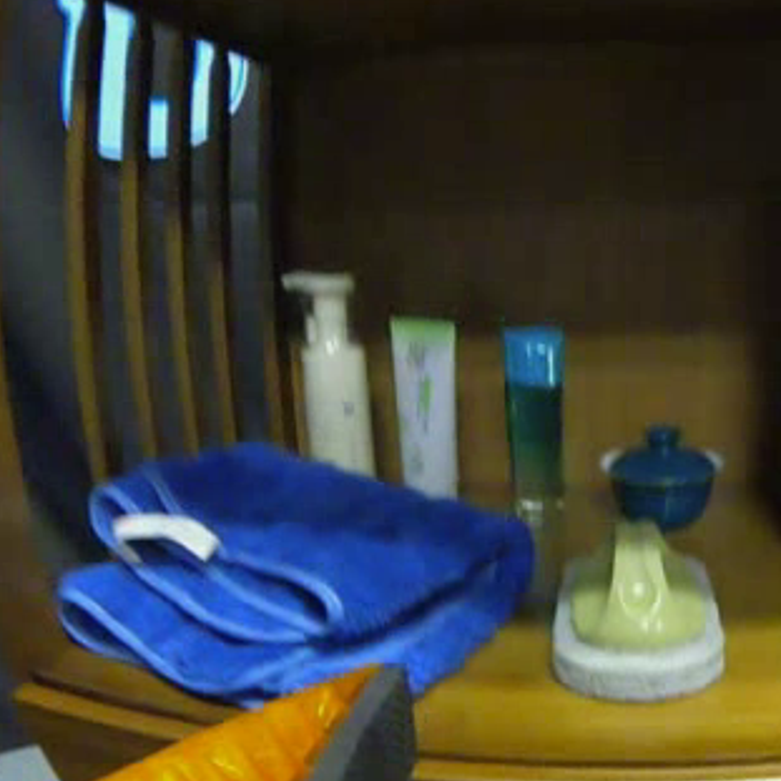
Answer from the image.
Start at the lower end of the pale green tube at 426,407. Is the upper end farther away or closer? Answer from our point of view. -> closer
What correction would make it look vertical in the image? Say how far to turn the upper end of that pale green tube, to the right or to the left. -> turn it 3° right
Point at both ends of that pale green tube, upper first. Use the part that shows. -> 422,316 and 432,497
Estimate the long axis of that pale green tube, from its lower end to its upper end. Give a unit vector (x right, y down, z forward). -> (-0.04, -0.99, -0.12)
